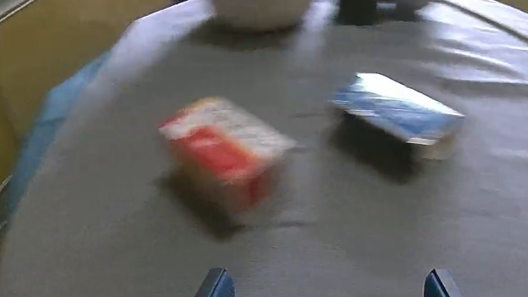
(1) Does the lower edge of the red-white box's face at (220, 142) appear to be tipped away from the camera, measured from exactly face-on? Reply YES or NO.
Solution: NO
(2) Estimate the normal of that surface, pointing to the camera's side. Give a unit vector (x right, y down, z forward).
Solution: x=-0.07, y=-0.72, z=-0.69
